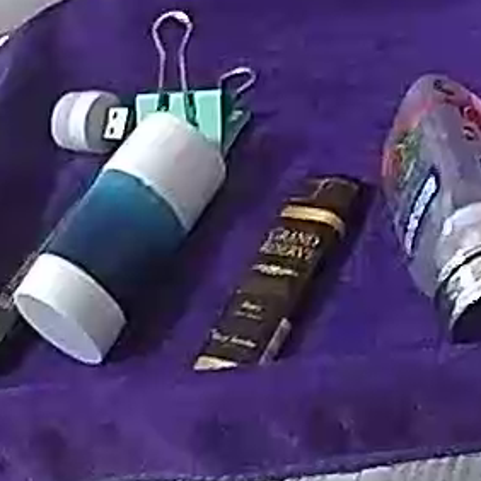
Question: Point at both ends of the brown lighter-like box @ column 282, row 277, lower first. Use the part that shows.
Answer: column 218, row 384 and column 349, row 172

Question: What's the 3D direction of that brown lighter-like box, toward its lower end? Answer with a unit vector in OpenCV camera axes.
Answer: [-0.50, 0.74, -0.45]

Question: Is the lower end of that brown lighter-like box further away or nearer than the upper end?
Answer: Nearer

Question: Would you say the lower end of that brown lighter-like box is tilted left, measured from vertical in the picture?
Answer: Yep

